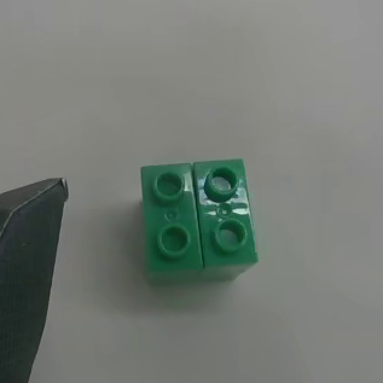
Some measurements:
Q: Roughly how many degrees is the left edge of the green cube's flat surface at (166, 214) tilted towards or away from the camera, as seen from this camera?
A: 4 degrees away from the camera.
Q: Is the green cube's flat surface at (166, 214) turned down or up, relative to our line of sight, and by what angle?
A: 12 degrees up.
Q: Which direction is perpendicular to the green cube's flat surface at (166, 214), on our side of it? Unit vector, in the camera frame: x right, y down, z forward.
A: (-0.01, -0.26, -0.97)
